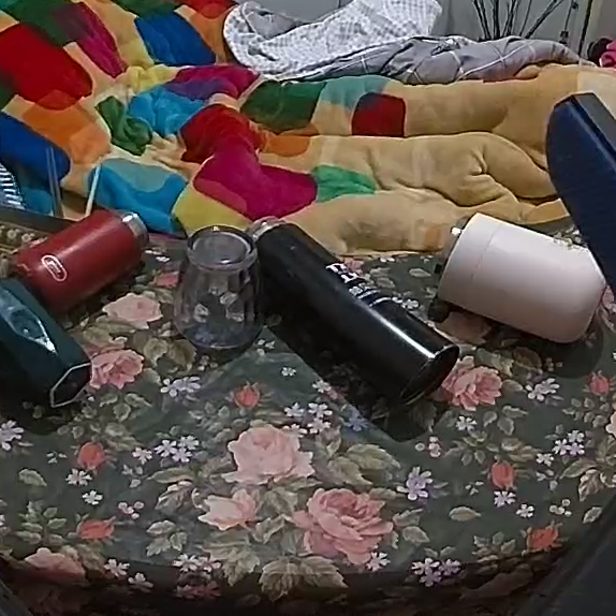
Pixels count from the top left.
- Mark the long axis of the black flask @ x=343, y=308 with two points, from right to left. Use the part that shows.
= x=439, y=384 and x=250, y=227
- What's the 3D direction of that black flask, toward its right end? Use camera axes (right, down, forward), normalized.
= [0.62, 0.60, -0.50]
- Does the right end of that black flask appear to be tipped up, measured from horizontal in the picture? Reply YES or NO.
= NO
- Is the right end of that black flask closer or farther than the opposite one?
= closer
